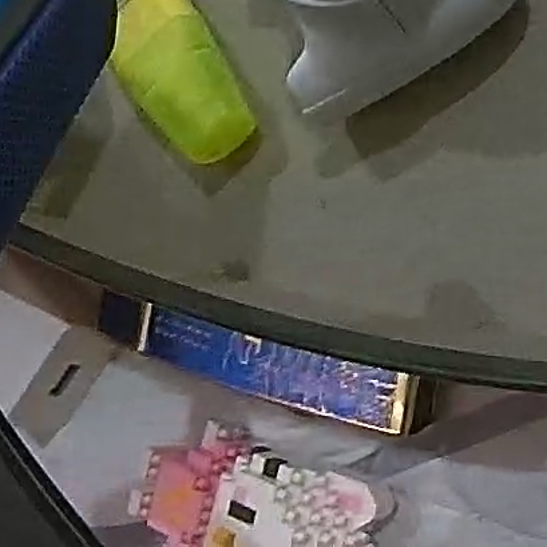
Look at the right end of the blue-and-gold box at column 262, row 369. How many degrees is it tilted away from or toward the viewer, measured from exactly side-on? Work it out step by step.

Ends: right column 434, row 412; left column 96, row 307
Axis, left to right (right, down, forward): [0.85, 0.22, -0.48]
Result: 29 degrees toward the viewer.

